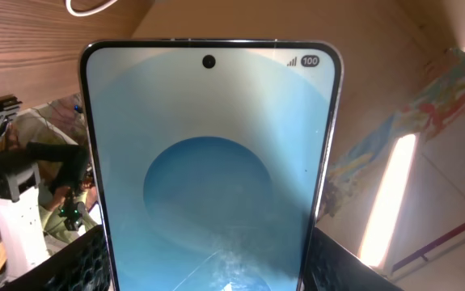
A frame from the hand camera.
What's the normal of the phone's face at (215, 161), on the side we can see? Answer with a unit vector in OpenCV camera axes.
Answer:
(0.06, 0.32, -0.94)
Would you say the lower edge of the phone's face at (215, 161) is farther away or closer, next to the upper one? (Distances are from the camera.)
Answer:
Farther away
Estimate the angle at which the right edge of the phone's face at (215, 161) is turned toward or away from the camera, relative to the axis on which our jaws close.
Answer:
Toward the camera by 1 degree
